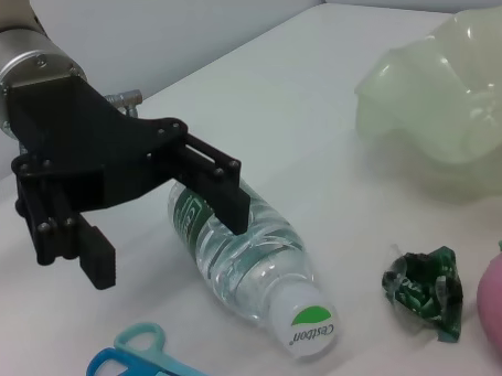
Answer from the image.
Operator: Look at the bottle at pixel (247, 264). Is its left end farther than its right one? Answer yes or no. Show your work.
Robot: Ends: left (166, 193); right (333, 341)
Axis, right to left (right, down, forward): (-0.53, -0.37, 0.76)
Result: Yes
